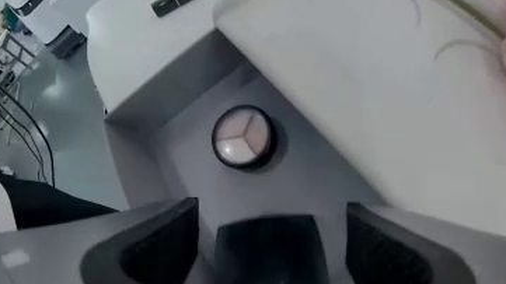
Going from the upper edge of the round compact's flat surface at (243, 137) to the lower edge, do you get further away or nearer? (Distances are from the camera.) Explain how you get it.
Normal (right, down, forward): x=-0.27, y=-0.24, z=-0.93
Result: Nearer

